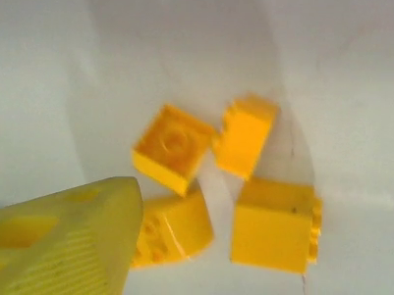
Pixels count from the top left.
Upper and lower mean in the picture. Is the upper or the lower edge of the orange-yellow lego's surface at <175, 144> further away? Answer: Upper
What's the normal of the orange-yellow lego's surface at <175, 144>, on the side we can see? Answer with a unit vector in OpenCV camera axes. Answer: (0.10, -0.34, -0.94)
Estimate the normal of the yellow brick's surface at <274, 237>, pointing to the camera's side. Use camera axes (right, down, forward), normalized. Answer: (-0.30, 0.35, -0.89)
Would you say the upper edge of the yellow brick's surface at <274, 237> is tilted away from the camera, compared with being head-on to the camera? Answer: No
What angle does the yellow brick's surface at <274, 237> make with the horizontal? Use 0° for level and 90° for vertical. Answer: 1°
